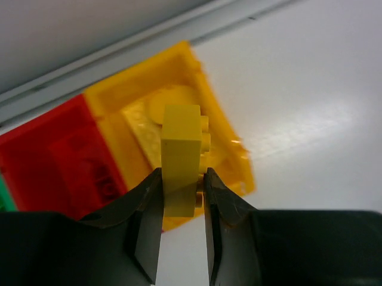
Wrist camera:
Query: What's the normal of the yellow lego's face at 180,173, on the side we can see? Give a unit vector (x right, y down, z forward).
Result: x=0.02, y=0.63, z=-0.78
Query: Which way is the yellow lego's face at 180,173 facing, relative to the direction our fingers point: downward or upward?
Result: Up
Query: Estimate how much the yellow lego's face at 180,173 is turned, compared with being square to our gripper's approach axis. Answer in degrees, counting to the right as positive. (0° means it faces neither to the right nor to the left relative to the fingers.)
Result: 2
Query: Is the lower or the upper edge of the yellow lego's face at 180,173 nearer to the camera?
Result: Upper
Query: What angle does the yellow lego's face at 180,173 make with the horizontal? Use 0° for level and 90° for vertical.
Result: 40 degrees
